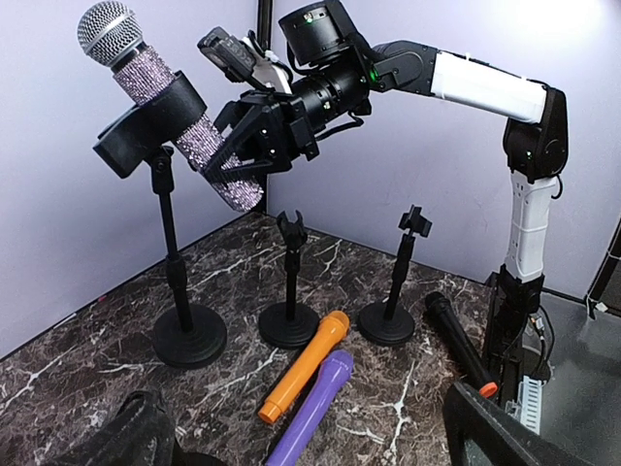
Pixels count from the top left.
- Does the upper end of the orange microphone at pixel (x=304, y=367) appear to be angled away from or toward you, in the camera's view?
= Away.
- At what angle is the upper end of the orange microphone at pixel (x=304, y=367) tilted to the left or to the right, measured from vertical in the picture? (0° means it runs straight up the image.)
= 37 deg right.
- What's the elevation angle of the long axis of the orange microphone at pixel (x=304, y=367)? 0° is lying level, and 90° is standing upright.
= 5 deg.
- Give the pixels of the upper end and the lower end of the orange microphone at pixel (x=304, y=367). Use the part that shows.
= (x=344, y=313) and (x=263, y=420)
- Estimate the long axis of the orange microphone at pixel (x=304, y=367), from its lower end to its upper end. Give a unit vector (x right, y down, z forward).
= [0.50, -0.45, 0.74]
